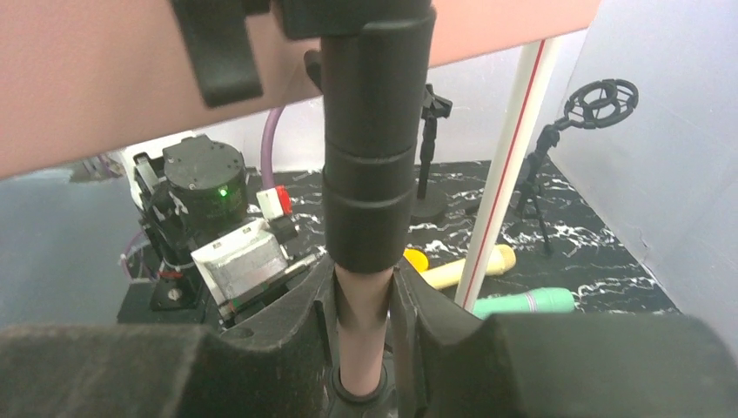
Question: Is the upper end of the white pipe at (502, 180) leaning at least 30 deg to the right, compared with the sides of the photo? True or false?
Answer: false

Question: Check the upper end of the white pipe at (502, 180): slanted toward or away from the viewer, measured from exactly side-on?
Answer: toward the viewer

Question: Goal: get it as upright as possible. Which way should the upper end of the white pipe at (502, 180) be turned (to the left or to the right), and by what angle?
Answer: 0 deg

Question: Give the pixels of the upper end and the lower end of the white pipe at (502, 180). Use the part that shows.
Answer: (546, 36) and (462, 308)

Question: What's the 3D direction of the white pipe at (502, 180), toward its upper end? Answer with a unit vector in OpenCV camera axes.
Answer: [0.01, -0.75, -0.66]

